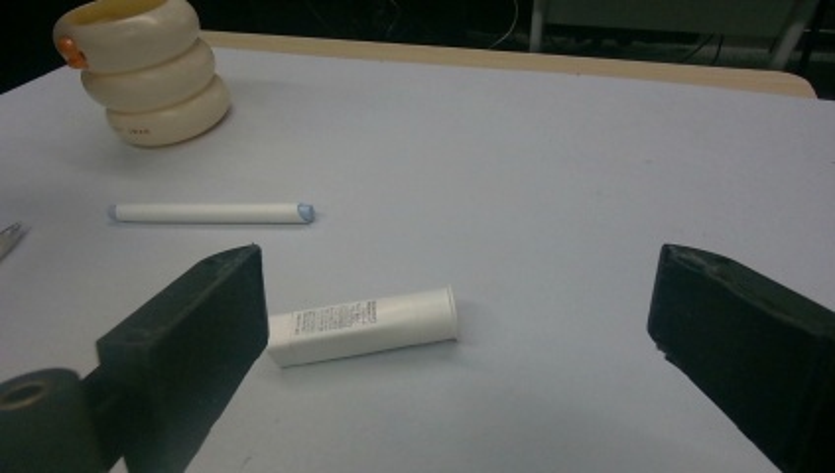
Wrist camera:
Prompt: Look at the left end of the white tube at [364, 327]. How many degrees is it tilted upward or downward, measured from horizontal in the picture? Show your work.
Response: Ends: left [266, 343]; right [457, 313]
Result: Down by 9 deg

